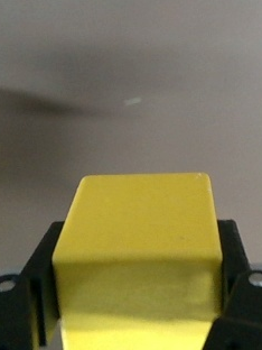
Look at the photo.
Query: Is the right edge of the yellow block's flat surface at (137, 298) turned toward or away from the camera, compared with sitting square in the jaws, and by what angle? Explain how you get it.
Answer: Normal (right, down, forward): x=-0.12, y=0.39, z=-0.91
Line between the fingertips: x=1.00, y=-0.01, z=-0.09
Result: 2 degrees toward
